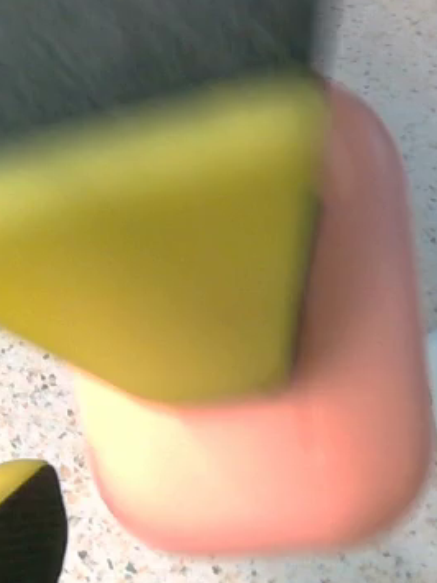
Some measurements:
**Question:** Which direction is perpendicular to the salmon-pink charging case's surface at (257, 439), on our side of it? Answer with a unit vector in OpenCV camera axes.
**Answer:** x=-0.20, y=0.22, z=-0.95

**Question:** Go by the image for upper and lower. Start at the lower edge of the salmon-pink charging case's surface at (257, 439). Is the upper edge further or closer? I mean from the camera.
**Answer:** closer

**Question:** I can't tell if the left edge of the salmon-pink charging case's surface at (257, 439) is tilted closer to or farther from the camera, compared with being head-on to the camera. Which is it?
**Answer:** farther

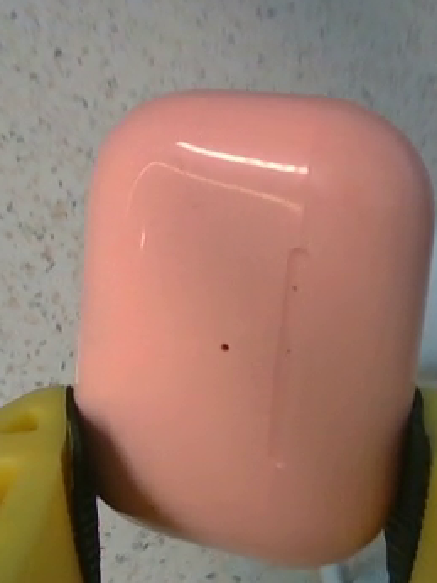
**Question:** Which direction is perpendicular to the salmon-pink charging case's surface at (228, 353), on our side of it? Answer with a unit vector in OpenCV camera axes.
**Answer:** x=-0.25, y=0.23, z=-0.94

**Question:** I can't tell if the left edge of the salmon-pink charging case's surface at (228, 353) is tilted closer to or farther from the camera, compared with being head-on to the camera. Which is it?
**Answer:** farther

